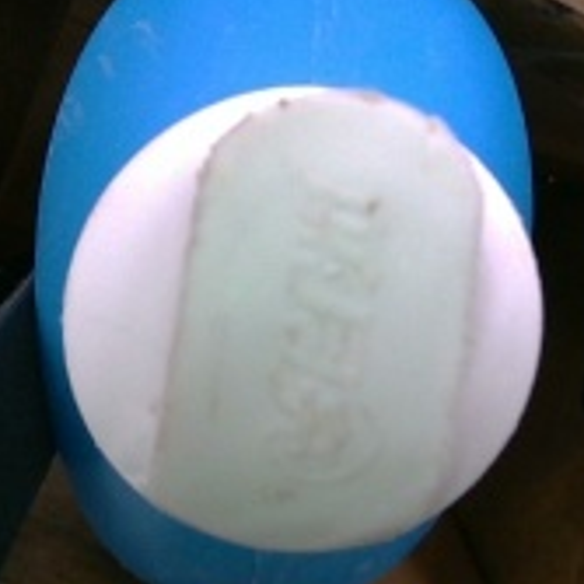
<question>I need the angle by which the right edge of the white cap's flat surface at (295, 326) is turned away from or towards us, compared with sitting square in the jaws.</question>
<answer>towards us by 1 degree</answer>
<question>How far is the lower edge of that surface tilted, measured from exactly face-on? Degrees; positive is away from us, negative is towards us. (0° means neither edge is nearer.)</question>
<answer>17</answer>
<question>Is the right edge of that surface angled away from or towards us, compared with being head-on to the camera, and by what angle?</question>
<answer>away from us by 1 degree</answer>
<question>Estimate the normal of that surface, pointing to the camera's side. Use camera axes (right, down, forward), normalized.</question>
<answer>x=0.02, y=0.25, z=-0.97</answer>
